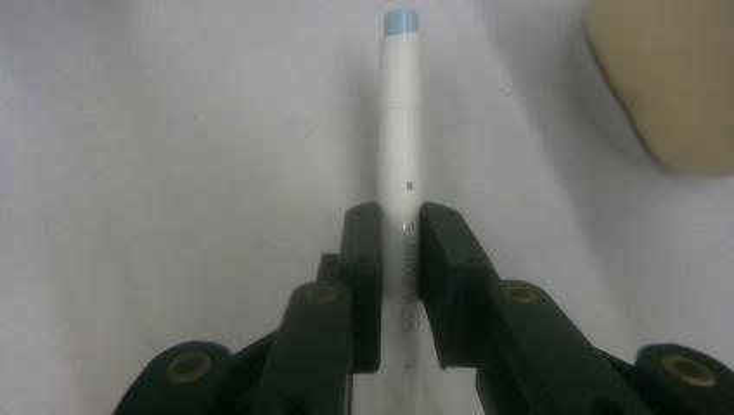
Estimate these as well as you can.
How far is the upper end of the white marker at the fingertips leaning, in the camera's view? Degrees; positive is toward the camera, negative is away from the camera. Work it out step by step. Ends: upper 402,9; lower 400,413
Axis, lower to upper (right, down, forward): x=0.00, y=-1.00, z=-0.06
Result: 5
